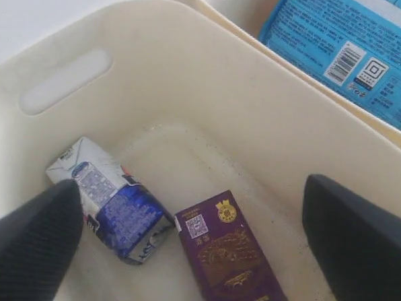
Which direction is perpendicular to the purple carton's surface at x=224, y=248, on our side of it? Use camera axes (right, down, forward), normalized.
[-0.07, -0.51, -0.86]

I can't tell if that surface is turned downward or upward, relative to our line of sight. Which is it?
Up.

